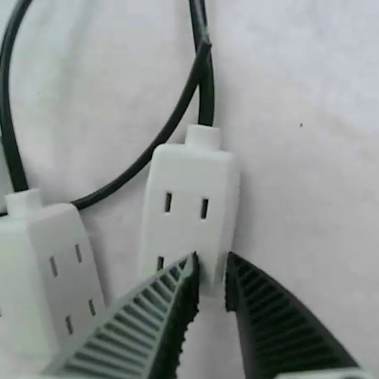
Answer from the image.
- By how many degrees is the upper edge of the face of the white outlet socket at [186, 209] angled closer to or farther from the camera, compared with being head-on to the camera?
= 7° closer
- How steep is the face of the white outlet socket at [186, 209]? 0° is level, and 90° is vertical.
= 2°
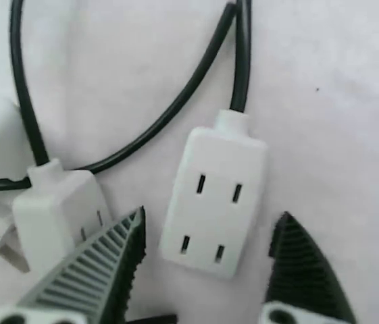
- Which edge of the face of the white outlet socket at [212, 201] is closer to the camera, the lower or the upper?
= upper
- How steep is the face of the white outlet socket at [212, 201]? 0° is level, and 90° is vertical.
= 3°
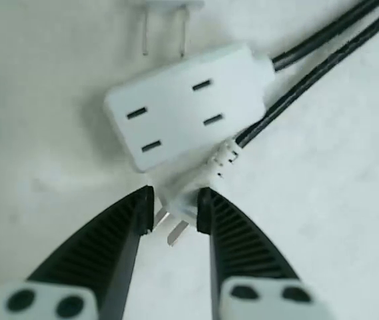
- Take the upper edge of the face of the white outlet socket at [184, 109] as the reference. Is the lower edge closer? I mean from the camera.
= no
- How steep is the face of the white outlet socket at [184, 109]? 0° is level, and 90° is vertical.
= 2°
